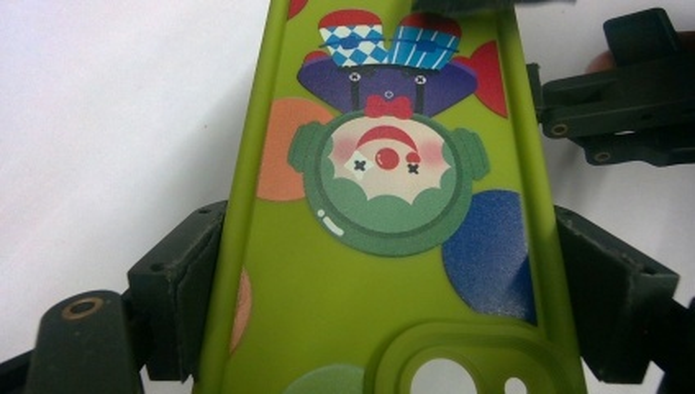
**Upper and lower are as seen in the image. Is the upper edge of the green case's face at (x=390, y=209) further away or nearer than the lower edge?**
further away

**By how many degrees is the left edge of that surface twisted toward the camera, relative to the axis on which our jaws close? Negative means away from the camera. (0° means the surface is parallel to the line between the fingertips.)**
-1

